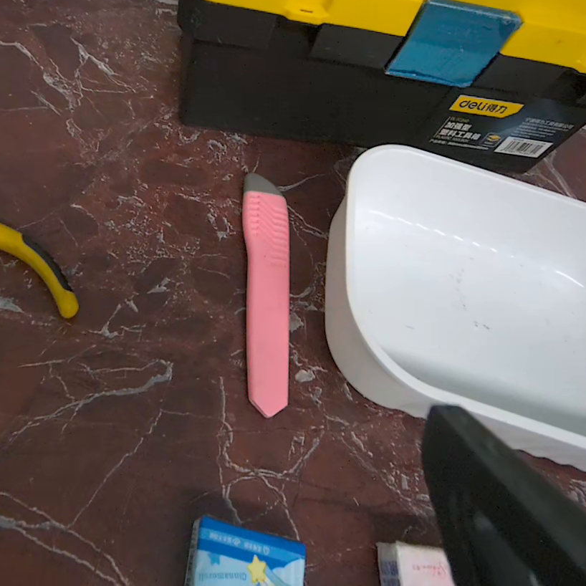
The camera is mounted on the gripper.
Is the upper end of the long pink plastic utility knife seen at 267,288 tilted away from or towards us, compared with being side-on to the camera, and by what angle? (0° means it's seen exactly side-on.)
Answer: away by 22 degrees
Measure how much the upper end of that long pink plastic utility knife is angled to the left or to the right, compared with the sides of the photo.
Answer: 0 degrees
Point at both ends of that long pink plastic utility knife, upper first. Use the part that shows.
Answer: 266,173 and 268,416
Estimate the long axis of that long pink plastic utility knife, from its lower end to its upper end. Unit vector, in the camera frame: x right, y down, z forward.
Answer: x=-0.01, y=-0.93, z=0.36
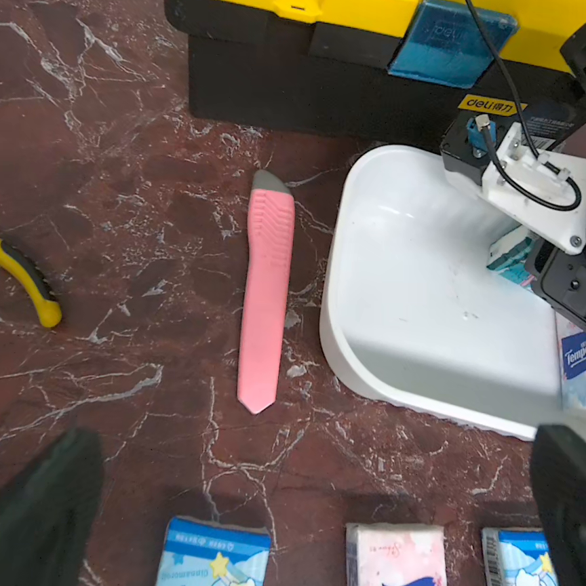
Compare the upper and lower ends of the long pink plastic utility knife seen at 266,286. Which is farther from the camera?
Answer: upper
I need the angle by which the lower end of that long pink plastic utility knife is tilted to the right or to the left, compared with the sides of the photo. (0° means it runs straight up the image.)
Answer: left by 4 degrees
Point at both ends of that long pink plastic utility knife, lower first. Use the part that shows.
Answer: 256,413 and 275,171
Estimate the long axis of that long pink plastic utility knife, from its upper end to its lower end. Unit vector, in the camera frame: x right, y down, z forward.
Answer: x=-0.05, y=0.96, z=-0.26
